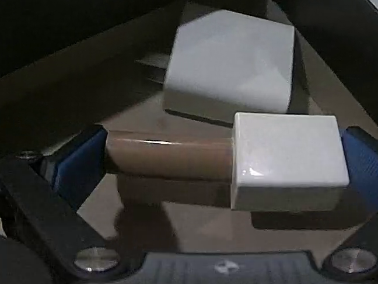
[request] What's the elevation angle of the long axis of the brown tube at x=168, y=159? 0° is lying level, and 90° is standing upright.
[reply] 4 deg
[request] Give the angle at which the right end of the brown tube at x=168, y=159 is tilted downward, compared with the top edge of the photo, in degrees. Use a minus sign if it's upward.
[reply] 5
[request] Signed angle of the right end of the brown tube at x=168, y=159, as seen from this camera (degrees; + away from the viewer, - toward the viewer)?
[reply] 0
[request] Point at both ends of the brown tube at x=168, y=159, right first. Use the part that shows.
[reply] x=232, y=164 and x=105, y=152
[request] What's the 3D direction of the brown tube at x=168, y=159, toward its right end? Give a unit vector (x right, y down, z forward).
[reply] (1.00, 0.08, 0.04)
